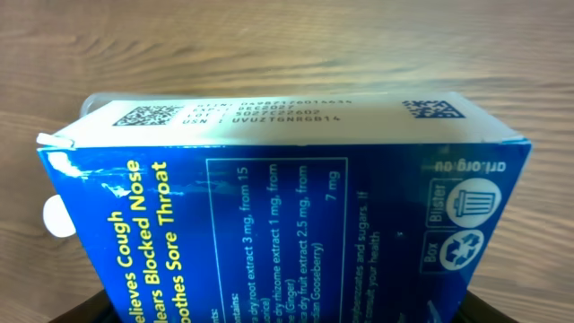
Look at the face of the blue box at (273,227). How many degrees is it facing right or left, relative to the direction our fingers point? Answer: 2 degrees left
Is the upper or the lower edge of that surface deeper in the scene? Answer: lower
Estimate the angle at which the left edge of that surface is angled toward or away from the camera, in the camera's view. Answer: 5 degrees away
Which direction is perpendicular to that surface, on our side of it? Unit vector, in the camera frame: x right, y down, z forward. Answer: (-0.03, 0.36, -0.93)
